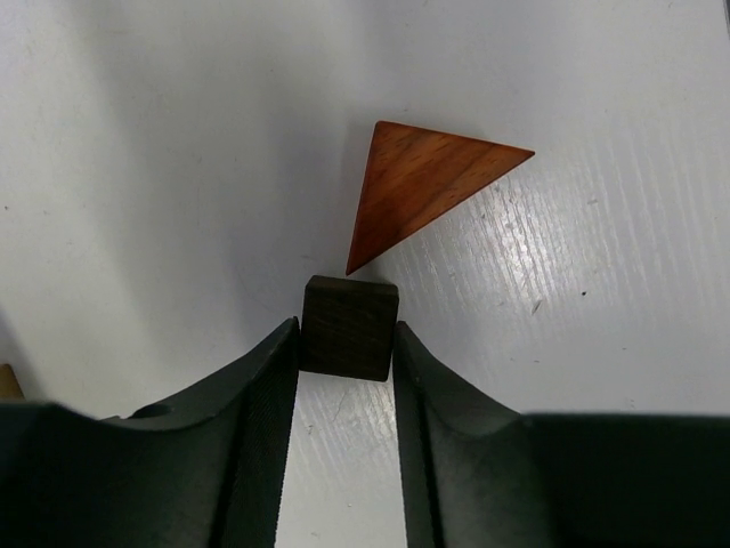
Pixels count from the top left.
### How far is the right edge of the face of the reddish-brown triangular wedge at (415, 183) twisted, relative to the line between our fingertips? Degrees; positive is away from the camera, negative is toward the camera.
-2

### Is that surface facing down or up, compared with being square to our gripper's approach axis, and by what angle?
37° up

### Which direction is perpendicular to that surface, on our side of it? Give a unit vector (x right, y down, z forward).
(-0.04, 0.23, -0.97)

